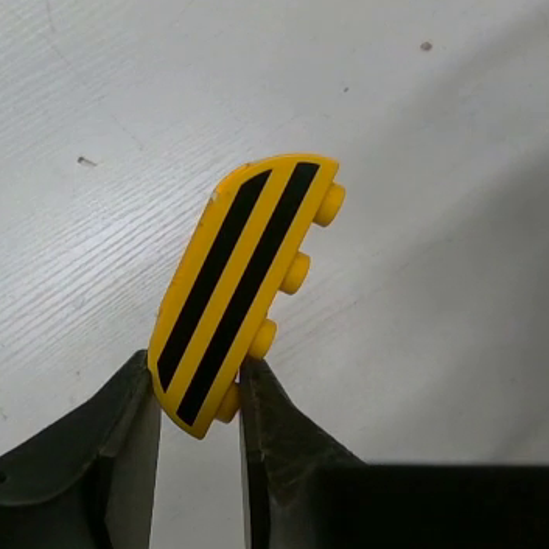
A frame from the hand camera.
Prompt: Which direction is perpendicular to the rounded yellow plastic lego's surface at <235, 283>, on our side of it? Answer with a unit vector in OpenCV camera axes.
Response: x=0.09, y=0.16, z=-0.98

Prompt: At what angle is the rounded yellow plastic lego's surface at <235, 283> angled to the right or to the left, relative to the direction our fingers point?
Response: to the right by 2 degrees

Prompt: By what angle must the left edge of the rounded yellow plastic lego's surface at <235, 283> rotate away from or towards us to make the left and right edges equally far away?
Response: turn it away from us by 2 degrees

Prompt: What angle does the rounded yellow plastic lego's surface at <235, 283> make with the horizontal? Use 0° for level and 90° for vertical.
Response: 17 degrees

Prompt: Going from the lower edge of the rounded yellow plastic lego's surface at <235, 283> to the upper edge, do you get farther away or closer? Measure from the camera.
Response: closer

